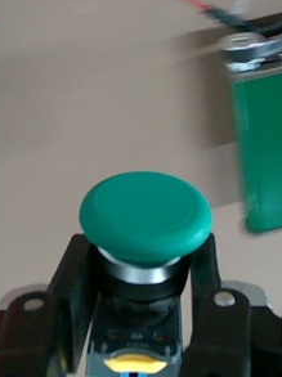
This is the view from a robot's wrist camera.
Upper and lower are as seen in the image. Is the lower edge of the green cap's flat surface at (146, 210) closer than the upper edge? Yes
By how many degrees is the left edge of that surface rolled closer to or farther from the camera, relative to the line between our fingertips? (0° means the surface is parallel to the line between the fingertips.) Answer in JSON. {"direction": "closer", "degrees": 1}
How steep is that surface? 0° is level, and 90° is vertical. 87 degrees
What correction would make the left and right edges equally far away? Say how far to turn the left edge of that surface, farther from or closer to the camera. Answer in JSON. {"turn": "closer", "degrees": 3}
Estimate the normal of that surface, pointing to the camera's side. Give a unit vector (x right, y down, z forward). [-0.03, -0.77, -0.64]
